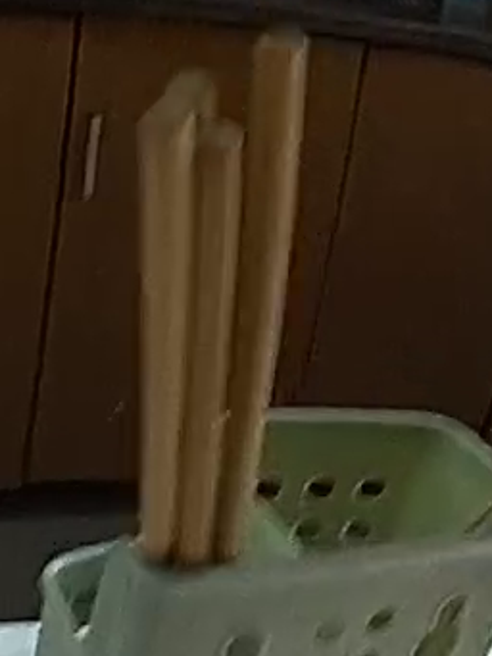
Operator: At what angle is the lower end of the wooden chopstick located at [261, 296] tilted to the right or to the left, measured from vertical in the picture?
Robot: left by 6 deg
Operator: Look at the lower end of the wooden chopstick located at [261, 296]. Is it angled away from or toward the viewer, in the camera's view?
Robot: away
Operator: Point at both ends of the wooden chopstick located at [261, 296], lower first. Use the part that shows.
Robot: [224, 563] and [283, 29]
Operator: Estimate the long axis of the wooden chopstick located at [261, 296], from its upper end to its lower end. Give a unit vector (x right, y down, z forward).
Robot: [-0.09, 0.74, 0.67]
